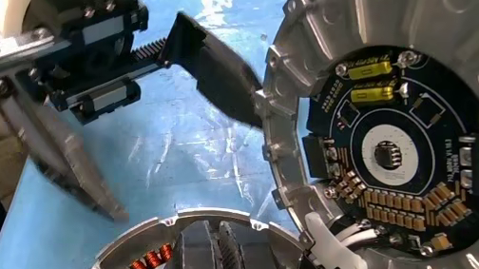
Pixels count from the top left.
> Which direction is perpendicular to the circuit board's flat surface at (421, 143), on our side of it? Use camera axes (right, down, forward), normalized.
(-0.84, 0.25, -0.49)
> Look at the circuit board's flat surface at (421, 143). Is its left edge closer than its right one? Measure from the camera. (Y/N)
N
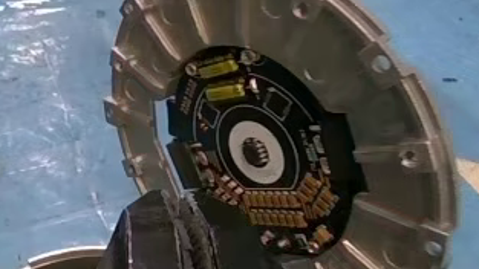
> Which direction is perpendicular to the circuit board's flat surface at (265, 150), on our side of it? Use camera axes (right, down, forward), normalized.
(-0.65, 0.37, -0.66)
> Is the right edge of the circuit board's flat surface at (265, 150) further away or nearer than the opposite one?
Nearer
